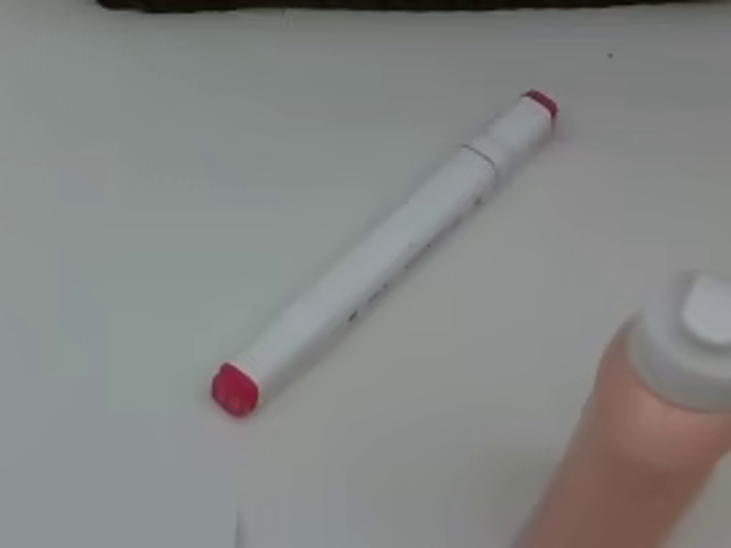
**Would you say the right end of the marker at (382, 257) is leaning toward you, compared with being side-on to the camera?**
no

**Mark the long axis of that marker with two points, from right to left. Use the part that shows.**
(550, 99) and (222, 408)

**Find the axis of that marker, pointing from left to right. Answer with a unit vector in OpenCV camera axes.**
[0.60, -0.57, 0.57]

